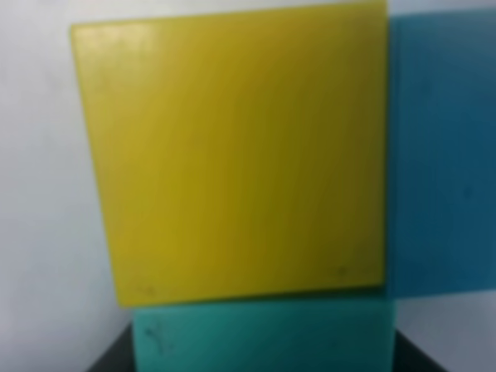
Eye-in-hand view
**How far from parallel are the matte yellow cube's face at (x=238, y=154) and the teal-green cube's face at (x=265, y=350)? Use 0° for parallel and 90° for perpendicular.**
2 degrees

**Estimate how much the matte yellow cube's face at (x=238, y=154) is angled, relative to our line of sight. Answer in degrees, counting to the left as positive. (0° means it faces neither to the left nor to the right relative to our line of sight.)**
-3

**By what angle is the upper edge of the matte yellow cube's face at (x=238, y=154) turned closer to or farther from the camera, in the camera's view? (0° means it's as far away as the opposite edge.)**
Closer by 13 degrees

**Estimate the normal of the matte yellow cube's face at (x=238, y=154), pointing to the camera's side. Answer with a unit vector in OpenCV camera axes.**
x=0.06, y=0.28, z=-0.96

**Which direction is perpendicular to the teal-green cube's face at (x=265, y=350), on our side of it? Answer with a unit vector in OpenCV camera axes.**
x=0.04, y=0.26, z=-0.97

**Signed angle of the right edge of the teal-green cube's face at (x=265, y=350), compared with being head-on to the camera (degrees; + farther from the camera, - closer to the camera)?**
4

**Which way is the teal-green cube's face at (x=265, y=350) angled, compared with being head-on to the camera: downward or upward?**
Down

